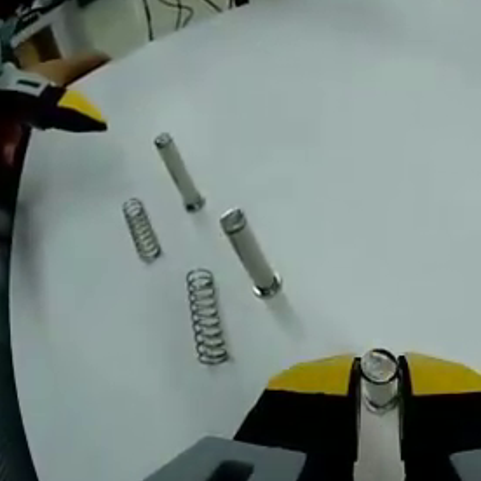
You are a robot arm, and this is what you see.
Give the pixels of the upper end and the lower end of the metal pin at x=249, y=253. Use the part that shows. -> x=227, y=211 and x=273, y=294
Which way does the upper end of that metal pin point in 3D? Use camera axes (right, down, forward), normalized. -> [-0.33, -0.60, -0.73]
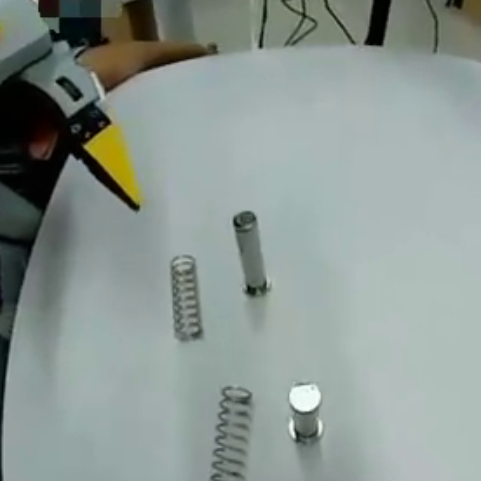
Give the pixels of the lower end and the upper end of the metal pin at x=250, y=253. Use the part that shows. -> x=259, y=295 and x=243, y=211
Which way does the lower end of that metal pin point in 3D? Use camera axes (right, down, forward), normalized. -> [0.15, 0.65, 0.75]
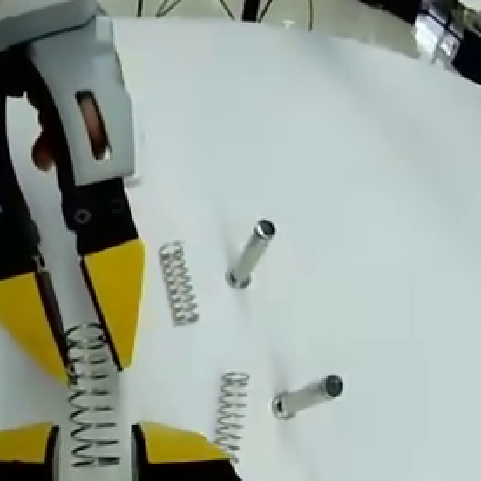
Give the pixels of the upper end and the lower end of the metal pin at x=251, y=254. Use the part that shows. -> x=269, y=221 and x=232, y=286
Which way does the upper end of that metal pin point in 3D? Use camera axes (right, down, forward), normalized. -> [0.27, -0.54, -0.80]
